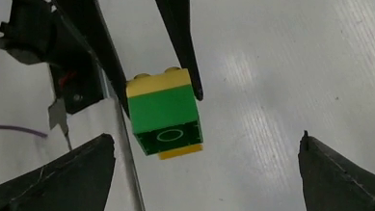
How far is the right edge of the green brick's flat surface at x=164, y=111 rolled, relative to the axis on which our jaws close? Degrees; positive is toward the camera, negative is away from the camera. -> 0
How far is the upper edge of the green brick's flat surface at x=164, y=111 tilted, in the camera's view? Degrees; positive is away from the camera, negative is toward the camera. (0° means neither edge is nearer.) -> 25
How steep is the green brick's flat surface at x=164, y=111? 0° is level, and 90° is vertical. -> 28 degrees.
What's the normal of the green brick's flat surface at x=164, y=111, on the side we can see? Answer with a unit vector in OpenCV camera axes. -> x=-0.09, y=-0.43, z=-0.90
